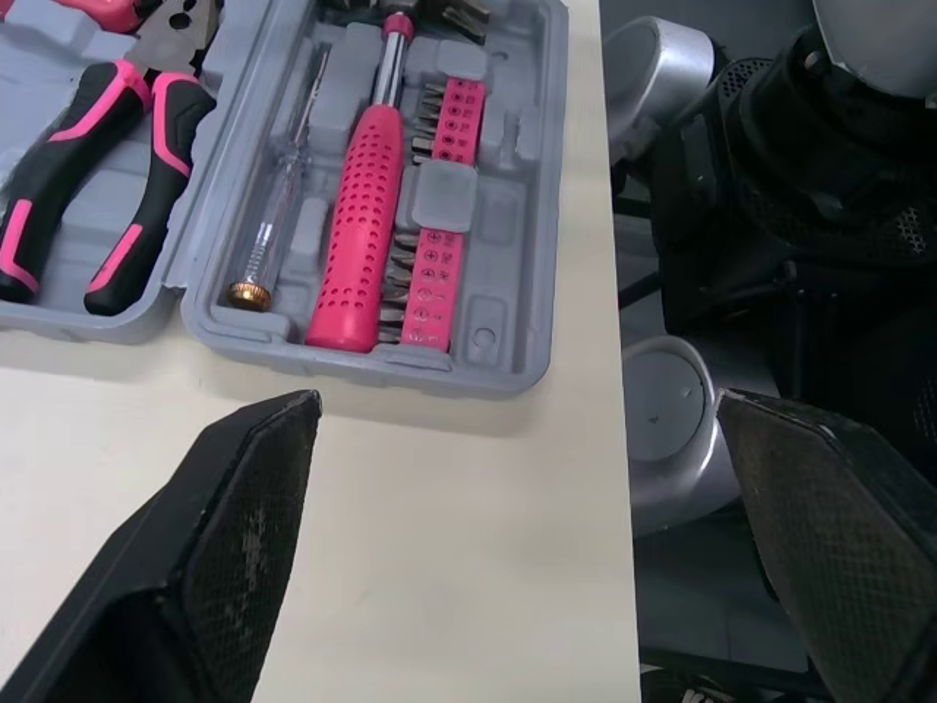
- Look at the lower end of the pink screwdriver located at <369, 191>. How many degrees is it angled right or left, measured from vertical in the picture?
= 10 degrees left
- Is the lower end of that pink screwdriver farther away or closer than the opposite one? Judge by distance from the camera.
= closer
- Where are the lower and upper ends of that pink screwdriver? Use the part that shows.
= <342, 350> and <400, 12>
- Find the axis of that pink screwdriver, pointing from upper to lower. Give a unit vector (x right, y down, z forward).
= [-0.07, 0.92, -0.39]
